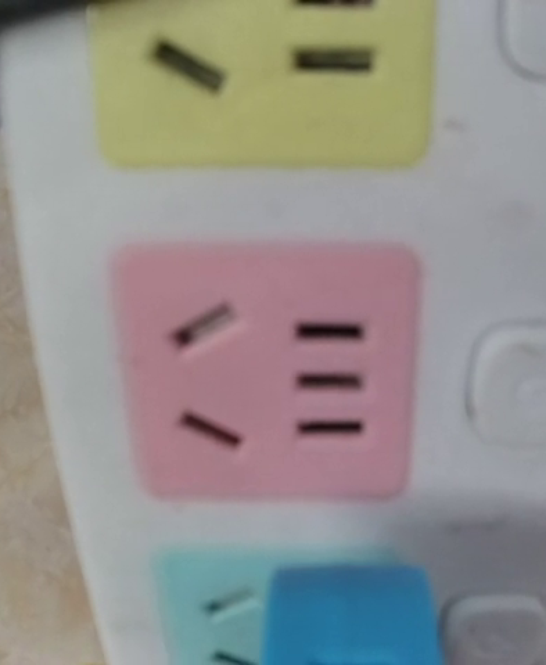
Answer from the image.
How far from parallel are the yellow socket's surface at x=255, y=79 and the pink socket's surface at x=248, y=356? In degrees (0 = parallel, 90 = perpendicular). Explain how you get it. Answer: Normal (right, down, forward): (-0.06, 0.42, -0.91)
Other normal: (-0.08, 0.39, -0.92)
Result: 1°
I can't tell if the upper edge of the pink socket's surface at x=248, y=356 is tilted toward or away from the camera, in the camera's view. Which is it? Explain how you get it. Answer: Normal (right, down, forward): (-0.08, 0.39, -0.92)
Result: toward
